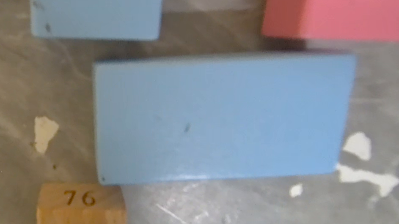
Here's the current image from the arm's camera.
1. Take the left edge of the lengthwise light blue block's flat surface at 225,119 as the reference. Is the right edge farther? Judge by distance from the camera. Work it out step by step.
Normal (right, down, forward): [0.38, 0.28, -0.88]
Result: yes
